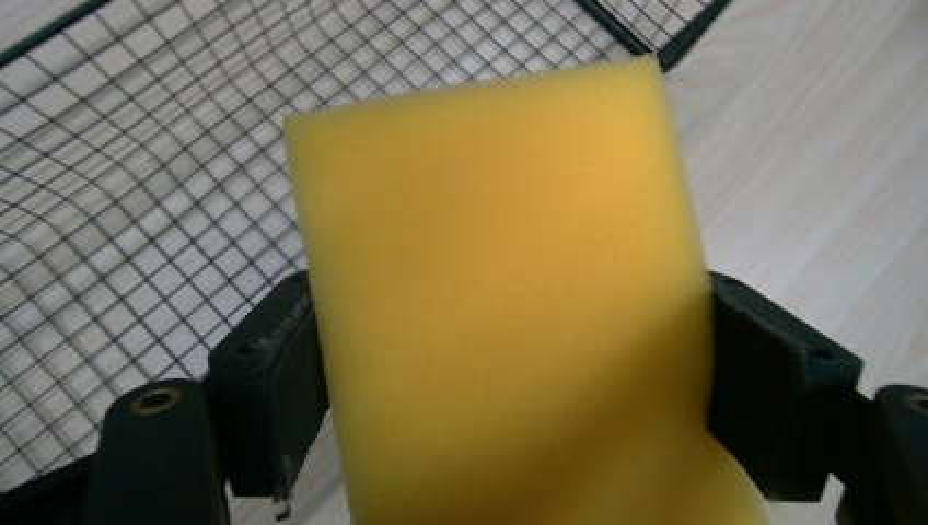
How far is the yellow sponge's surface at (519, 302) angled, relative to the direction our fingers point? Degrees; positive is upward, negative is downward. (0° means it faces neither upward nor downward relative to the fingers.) 22
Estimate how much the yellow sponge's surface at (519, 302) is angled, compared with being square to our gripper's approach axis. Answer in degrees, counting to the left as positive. -5
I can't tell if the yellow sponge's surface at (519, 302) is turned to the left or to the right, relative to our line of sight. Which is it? Right.
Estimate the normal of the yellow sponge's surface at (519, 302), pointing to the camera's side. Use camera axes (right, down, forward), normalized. (0.08, -0.06, -0.99)
